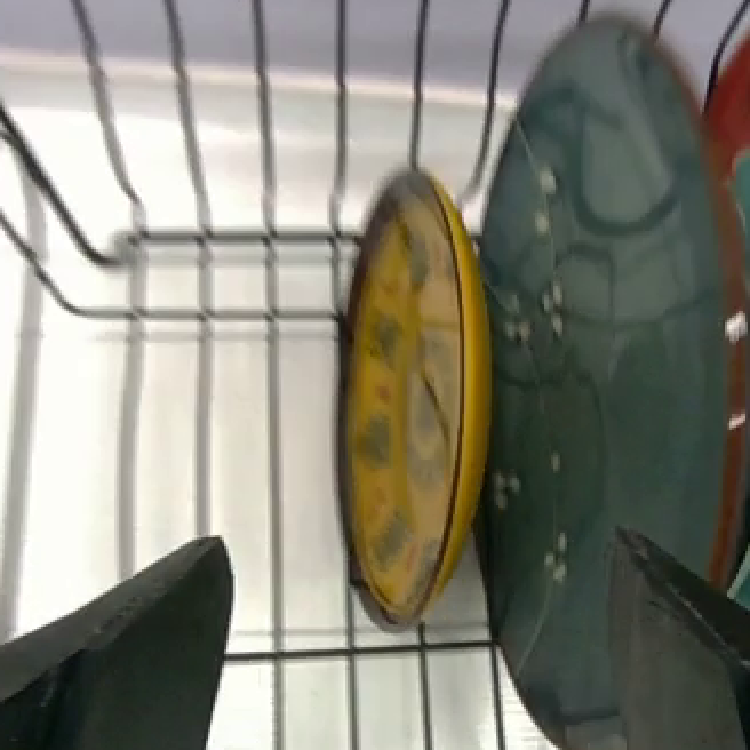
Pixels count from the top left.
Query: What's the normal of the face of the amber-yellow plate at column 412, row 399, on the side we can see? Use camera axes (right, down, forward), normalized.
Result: (-0.96, -0.05, -0.28)
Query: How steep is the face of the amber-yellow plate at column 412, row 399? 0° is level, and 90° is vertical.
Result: 77°
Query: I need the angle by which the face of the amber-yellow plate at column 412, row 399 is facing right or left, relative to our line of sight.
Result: 71° left
